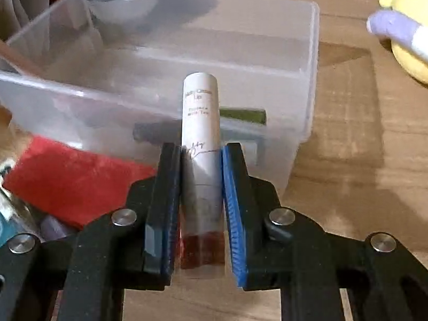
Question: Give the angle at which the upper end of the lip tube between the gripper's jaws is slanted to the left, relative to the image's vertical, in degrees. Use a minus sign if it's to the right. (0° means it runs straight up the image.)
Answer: 0

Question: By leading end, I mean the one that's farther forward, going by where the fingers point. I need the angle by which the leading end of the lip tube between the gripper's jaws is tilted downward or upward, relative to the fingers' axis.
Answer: upward by 37°

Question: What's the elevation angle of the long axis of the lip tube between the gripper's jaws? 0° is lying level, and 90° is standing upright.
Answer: 15°

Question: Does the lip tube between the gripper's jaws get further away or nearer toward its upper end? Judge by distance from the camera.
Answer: further away

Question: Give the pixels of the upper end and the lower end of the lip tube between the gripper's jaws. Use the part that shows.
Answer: [201, 72] and [201, 277]

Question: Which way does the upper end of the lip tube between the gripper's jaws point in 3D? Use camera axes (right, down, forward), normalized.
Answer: x=-0.02, y=-0.92, z=0.38

